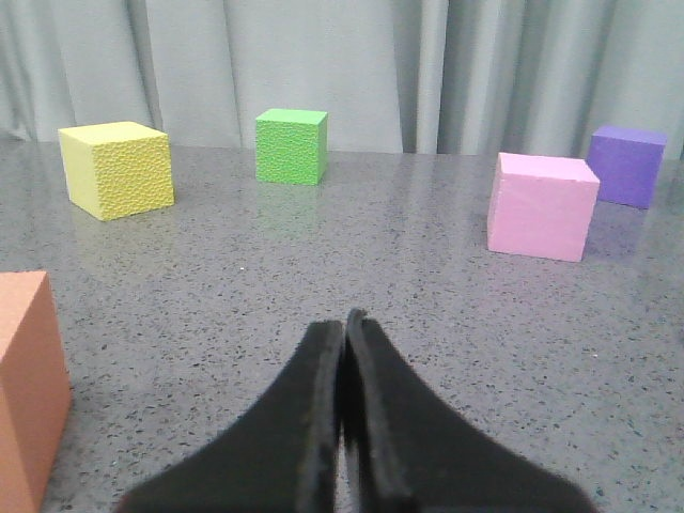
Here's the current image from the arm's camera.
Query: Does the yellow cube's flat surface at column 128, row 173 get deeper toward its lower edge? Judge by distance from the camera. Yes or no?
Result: Yes
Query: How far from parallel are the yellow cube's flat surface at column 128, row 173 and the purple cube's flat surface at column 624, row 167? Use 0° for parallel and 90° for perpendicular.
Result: 79 degrees
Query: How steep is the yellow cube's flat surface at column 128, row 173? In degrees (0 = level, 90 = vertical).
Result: 90 degrees
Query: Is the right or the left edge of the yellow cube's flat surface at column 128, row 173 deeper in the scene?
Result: The right edge
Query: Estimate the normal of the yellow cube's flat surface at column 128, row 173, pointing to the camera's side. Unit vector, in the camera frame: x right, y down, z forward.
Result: (0.71, 0.34, -0.62)
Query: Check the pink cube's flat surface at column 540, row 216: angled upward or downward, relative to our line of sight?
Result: Down
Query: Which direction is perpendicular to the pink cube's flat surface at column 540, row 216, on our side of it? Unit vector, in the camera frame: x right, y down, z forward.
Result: (-0.25, 0.41, -0.88)
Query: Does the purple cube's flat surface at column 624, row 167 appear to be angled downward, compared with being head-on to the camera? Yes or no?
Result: Yes
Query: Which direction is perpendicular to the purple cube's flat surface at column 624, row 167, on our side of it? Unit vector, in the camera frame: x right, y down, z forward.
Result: (-0.55, 0.34, -0.76)
